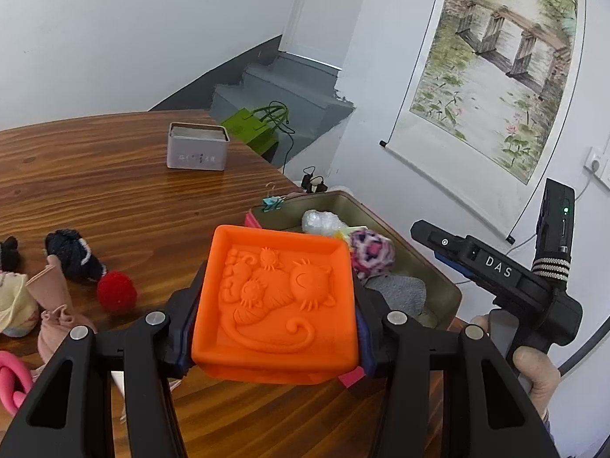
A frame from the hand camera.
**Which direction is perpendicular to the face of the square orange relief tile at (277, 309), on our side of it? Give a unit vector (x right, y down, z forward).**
x=0.17, y=-0.63, z=-0.76

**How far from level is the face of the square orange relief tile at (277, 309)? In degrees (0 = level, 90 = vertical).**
14°

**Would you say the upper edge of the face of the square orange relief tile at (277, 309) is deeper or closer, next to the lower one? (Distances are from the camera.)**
deeper

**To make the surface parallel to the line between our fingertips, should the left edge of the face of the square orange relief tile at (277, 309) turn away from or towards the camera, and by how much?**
turn it away from the camera by 4°

